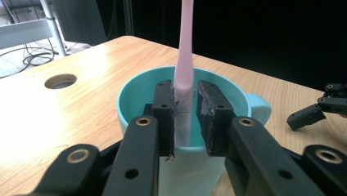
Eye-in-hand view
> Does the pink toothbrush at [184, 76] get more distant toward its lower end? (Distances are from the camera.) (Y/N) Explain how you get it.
Ends: lower [181, 146]; upper [187, 0]
Axis, upper to lower (right, down, forward): x=-0.02, y=0.96, z=0.27
Result: Y
